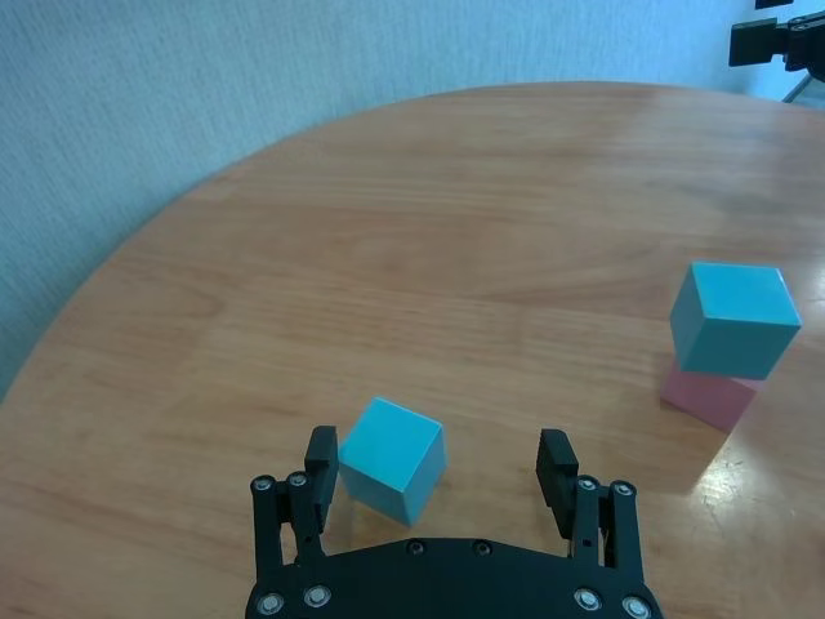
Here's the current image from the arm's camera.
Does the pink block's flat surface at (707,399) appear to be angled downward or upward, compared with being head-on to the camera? downward
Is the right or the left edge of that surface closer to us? the right edge
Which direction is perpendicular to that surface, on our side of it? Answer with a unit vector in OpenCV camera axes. x=-0.67, y=0.57, z=-0.48
